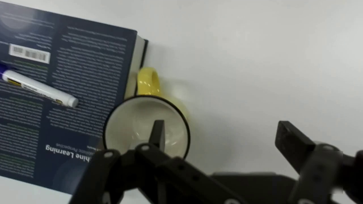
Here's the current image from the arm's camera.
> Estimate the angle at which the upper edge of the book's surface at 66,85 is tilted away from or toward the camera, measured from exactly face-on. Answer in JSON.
{"direction": "toward", "degrees": 3}
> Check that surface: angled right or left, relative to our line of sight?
Left
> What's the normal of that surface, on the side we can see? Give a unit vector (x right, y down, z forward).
x=-0.10, y=0.12, z=-0.99
